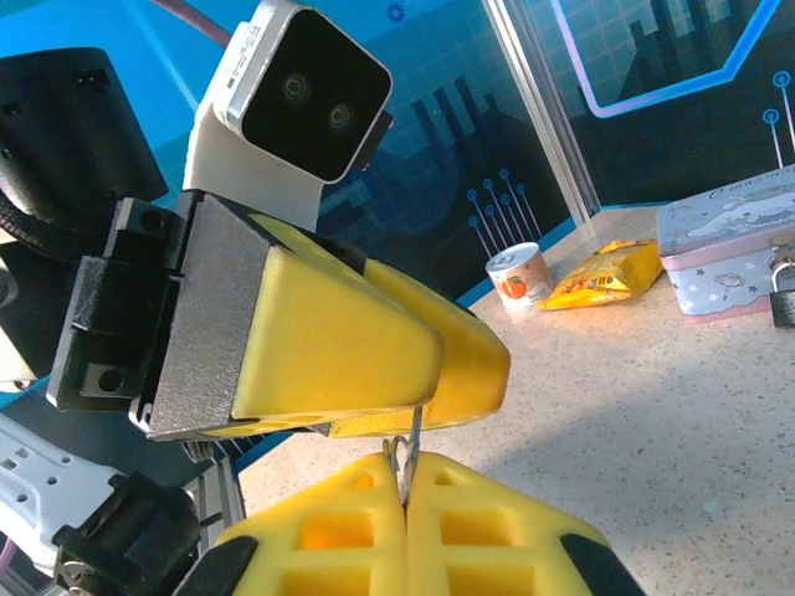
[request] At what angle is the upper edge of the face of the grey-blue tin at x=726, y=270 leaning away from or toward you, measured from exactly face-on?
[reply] 30 degrees toward
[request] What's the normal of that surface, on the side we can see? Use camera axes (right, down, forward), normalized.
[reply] (-0.37, 0.53, -0.76)
